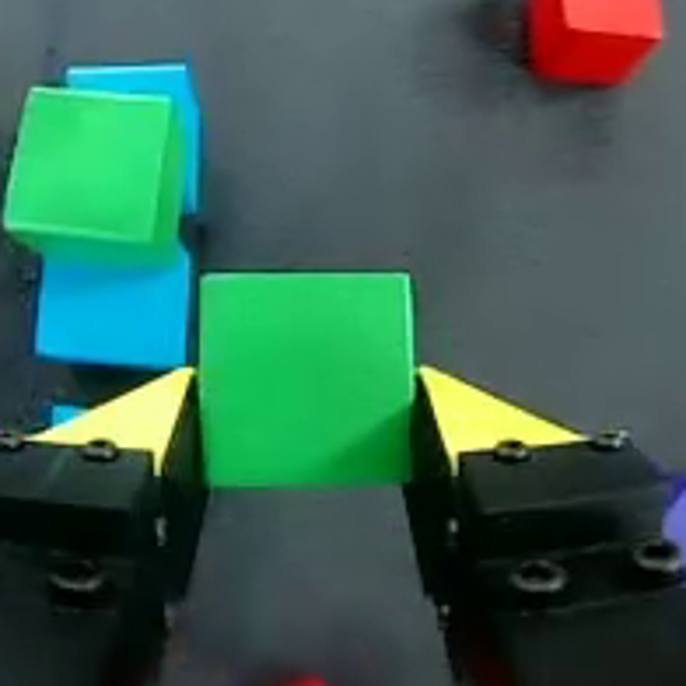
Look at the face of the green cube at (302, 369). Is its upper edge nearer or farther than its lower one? farther
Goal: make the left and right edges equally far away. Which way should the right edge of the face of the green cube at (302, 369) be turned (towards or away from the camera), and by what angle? turn it towards the camera by 1°
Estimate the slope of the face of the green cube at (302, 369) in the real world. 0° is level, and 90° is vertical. 6°
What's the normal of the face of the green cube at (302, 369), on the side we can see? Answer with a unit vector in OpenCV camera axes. (0.06, -0.19, -0.98)
